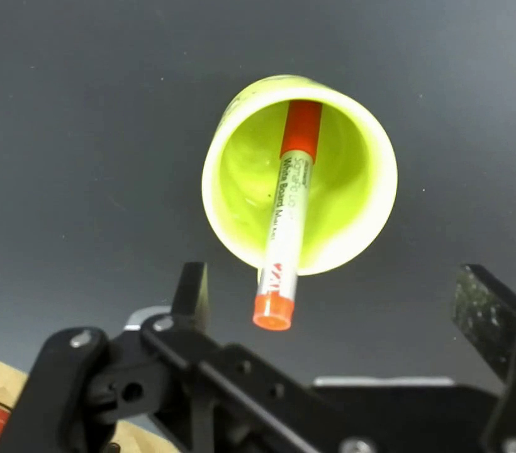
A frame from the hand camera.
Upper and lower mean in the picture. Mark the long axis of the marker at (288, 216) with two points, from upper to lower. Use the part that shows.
(305, 100) and (271, 330)
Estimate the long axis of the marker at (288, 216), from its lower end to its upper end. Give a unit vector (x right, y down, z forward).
x=0.16, y=-0.85, z=0.51
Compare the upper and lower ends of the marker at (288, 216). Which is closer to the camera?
the lower end
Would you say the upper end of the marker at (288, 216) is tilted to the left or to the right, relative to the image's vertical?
to the right
